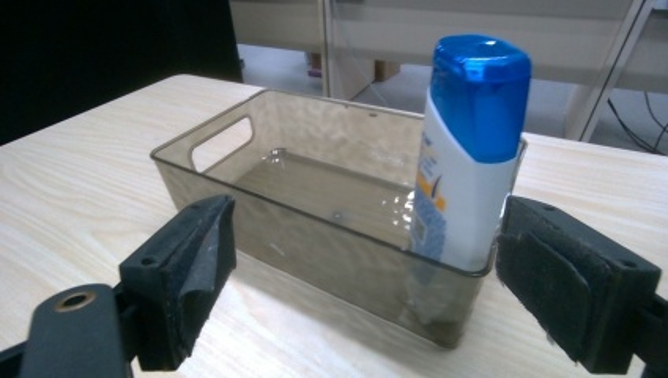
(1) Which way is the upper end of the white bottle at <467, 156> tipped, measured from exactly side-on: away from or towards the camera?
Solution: towards
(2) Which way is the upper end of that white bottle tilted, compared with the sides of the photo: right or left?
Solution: right
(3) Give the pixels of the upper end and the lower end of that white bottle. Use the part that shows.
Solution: <491, 35> and <444, 265>
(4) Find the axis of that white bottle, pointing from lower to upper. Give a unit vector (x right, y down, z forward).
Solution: x=-0.02, y=-0.85, z=-0.52
